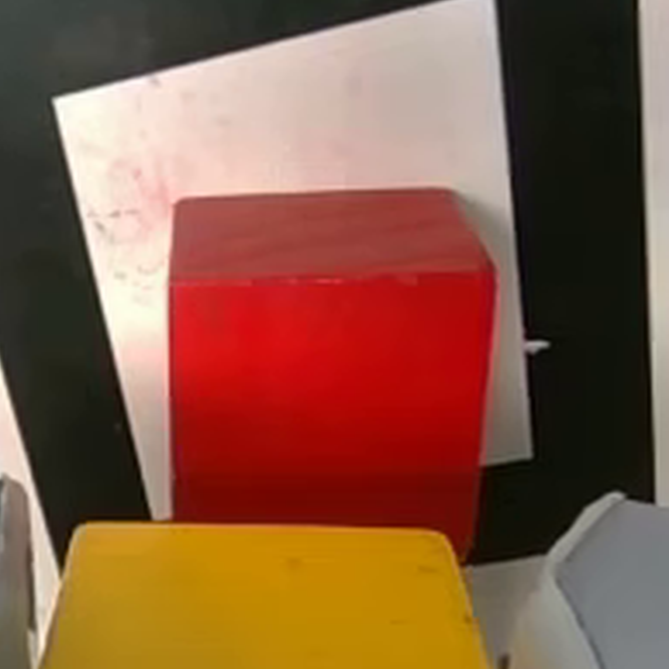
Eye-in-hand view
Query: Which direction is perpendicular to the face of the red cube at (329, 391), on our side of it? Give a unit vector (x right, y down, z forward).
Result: [0.06, 0.33, -0.94]
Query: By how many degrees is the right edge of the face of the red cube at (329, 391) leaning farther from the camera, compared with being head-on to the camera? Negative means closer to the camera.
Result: 4
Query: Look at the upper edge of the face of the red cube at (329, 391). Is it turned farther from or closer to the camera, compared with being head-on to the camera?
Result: Closer
